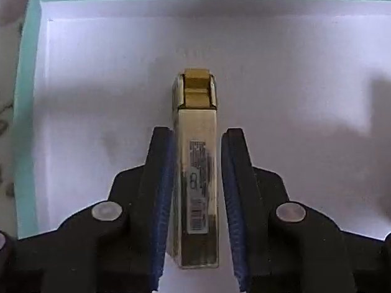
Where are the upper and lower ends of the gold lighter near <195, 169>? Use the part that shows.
<195, 69> and <195, 268>
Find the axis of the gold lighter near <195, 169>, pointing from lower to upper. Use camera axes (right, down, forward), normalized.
[0.00, -0.99, 0.11]
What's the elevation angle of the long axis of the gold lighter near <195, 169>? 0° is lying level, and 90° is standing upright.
0°
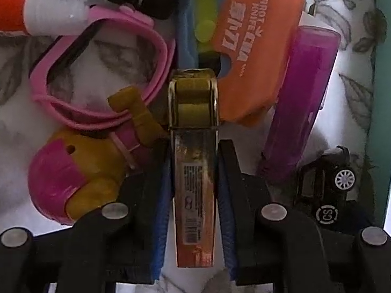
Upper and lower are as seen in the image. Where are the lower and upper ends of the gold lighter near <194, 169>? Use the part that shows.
<194, 268> and <193, 69>
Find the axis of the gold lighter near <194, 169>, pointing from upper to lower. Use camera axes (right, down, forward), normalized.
[0.00, 0.90, 0.43]
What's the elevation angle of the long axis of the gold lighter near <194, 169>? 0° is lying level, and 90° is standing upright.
21°
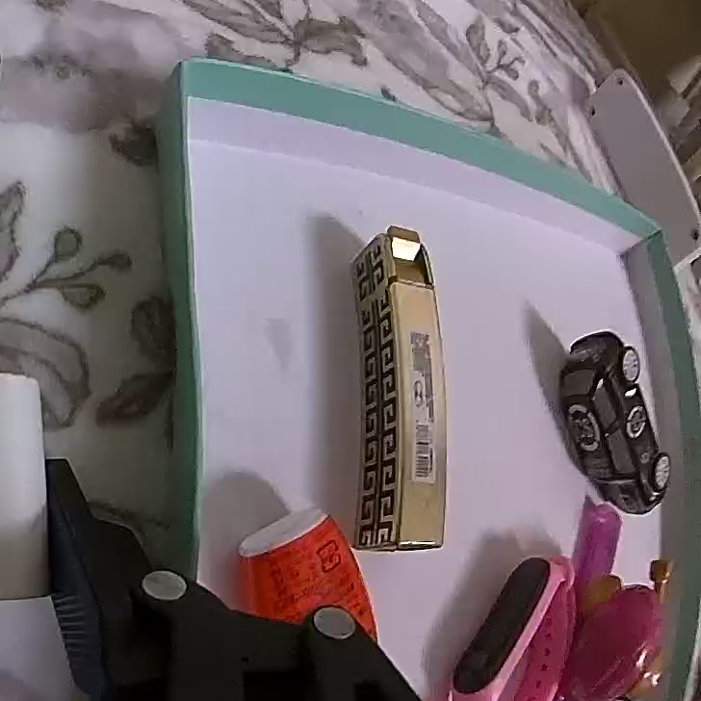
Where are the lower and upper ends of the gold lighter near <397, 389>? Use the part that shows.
<384, 552> and <388, 226>
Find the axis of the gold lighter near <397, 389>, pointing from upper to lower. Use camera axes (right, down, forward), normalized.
[0.00, 0.94, -0.34]
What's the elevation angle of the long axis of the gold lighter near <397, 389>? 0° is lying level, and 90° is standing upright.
2°
